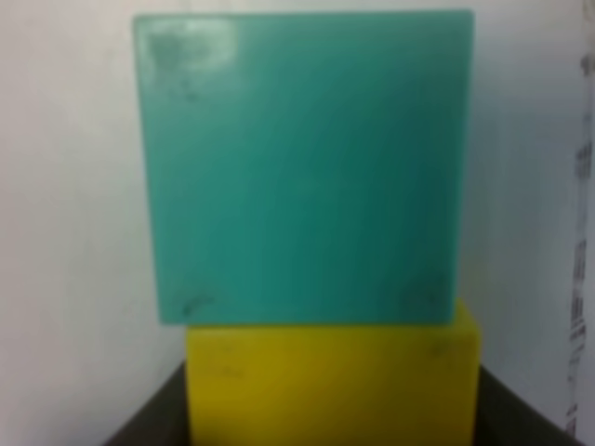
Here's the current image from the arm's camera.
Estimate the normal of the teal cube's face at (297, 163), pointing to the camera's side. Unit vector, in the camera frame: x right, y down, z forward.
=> [0.01, 0.28, -0.96]
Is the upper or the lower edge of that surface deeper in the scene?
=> the lower edge
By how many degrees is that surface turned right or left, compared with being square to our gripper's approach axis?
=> 0°
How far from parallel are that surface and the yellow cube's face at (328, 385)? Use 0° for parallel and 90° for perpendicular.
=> 2°
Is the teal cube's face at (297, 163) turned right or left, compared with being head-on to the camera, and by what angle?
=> 0°
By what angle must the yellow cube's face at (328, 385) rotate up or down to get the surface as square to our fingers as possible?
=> turn it down by 7°
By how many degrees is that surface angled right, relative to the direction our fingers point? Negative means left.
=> -1
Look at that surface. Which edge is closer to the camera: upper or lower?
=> the upper edge
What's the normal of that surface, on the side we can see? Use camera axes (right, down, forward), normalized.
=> [-0.01, 0.26, -0.97]
